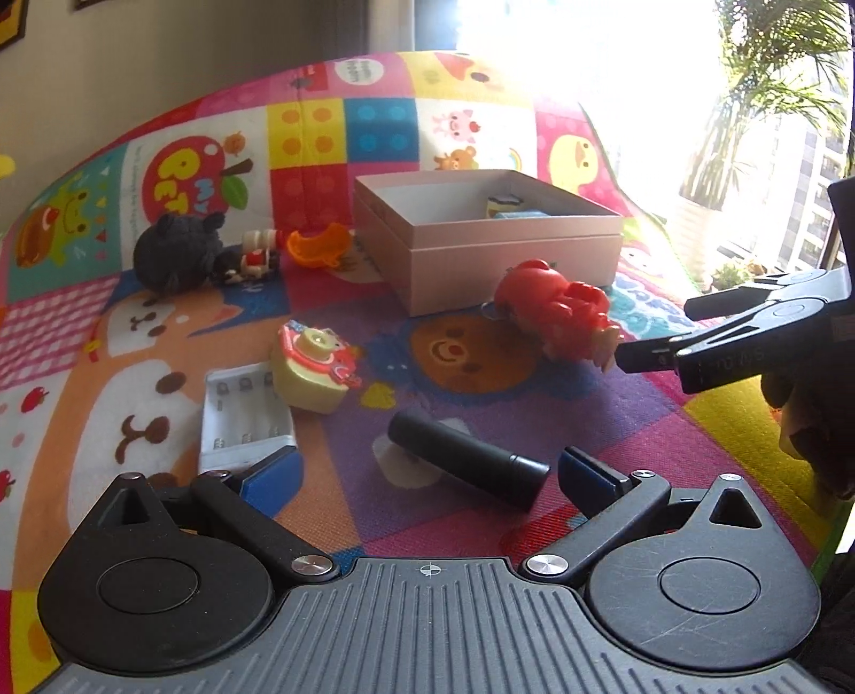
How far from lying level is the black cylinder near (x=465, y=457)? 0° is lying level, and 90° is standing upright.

3 deg

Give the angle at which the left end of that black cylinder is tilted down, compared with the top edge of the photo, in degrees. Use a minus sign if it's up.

-26

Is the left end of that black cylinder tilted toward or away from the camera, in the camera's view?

away

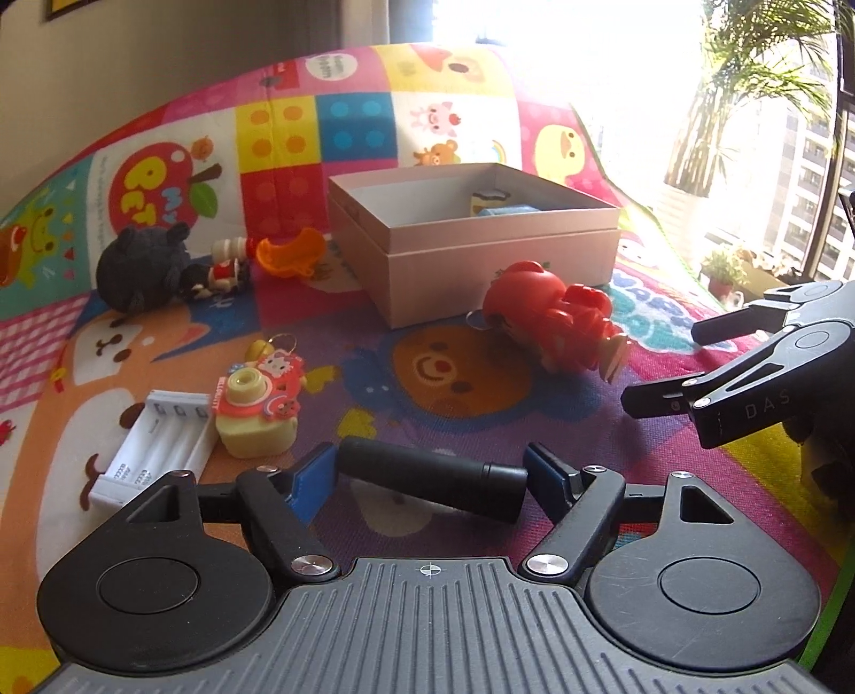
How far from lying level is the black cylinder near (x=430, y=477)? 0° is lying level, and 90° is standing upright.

3 deg

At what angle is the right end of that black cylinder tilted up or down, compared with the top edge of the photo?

down by 15 deg

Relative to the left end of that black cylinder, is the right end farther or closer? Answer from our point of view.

closer

